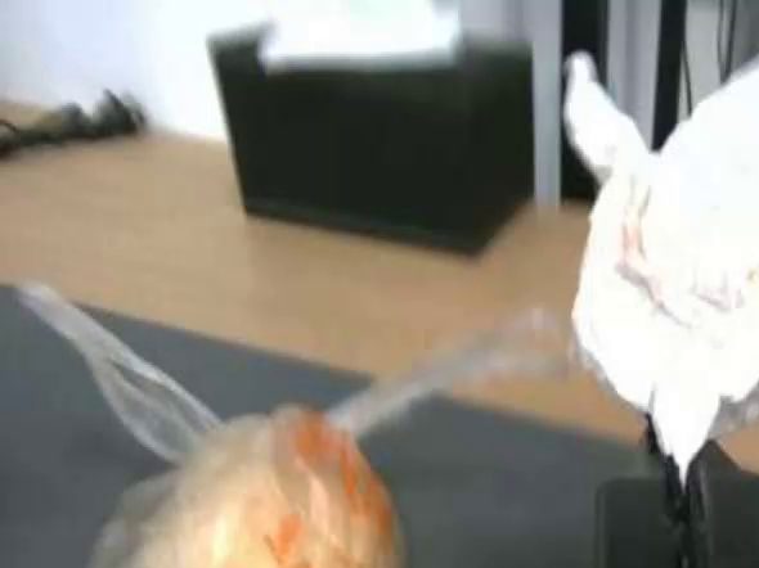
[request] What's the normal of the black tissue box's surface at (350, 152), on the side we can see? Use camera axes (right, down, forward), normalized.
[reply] (-0.50, 0.36, -0.79)
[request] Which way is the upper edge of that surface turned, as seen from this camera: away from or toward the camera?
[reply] toward
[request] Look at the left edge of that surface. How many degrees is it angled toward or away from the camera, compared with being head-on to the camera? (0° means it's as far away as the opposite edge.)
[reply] away by 33°
